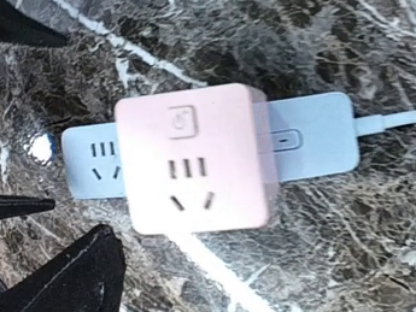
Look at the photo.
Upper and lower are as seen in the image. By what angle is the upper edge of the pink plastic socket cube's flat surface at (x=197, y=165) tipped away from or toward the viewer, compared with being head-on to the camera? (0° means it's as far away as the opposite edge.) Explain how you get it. Normal (right, down, forward): (-0.24, 0.10, -0.96)
Result: 8 deg toward
